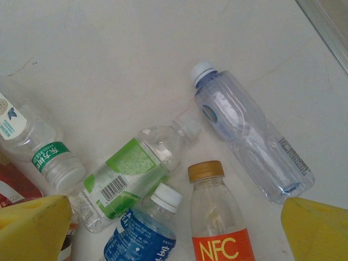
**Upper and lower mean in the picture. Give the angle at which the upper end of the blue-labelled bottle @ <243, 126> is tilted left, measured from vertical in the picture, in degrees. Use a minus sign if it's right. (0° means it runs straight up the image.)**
38

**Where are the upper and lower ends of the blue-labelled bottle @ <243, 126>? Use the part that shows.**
<195, 66> and <298, 195>

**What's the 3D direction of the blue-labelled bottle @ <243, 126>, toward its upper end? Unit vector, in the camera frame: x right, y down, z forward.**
[-0.54, -0.80, 0.28]

